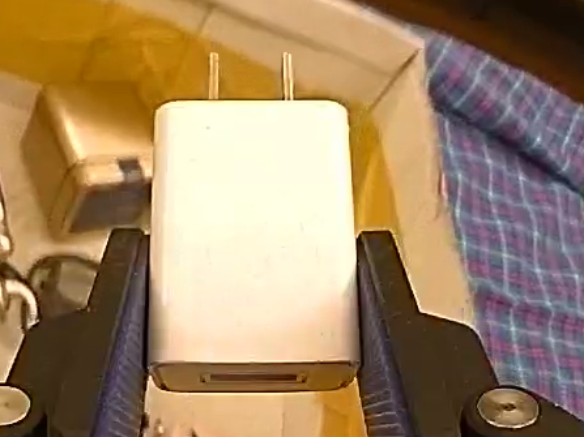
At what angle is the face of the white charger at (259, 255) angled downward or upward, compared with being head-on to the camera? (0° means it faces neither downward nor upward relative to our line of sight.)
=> Upward by 13°.
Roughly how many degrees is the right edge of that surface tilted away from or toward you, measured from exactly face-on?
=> Away from me by 3°.
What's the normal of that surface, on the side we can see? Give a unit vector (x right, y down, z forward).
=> (0.08, -0.27, -0.96)
